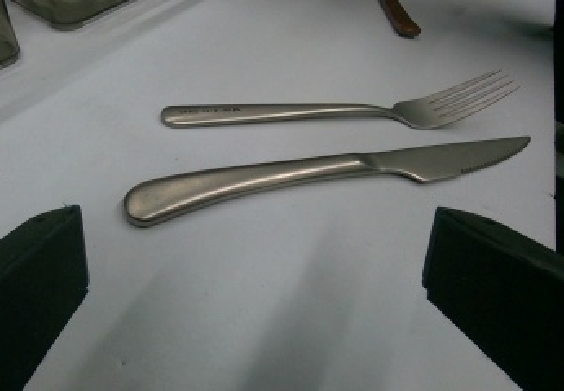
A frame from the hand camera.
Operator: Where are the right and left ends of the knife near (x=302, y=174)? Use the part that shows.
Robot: (x=531, y=147) and (x=122, y=196)
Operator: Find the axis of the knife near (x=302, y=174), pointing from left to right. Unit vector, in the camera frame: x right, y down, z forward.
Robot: x=0.89, y=-0.12, z=0.43
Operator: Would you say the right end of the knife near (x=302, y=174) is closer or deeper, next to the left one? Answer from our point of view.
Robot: deeper
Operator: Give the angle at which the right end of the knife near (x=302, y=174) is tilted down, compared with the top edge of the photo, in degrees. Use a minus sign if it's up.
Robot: -7
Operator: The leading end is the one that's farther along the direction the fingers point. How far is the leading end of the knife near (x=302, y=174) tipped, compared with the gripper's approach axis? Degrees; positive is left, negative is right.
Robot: -72
